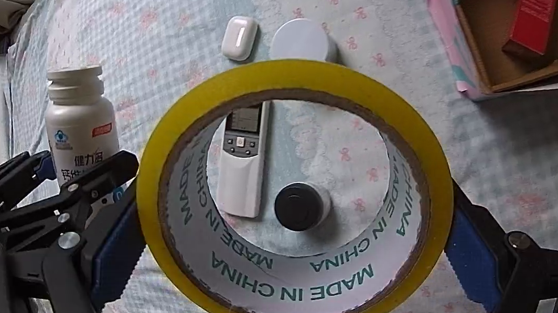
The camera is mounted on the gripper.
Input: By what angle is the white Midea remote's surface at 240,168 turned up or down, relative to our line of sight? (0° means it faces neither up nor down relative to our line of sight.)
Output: 3 degrees down.
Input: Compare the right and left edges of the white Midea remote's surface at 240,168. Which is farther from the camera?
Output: The left edge.
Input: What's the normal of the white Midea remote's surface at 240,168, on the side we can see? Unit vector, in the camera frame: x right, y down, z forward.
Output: [-0.35, 0.02, -0.93]
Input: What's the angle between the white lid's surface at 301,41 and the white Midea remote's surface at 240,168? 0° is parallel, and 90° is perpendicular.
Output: 4 degrees.
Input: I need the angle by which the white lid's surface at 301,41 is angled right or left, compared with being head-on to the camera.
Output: 21 degrees left.
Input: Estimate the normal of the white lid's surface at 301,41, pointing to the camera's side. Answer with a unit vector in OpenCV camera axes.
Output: [-0.41, 0.07, -0.91]
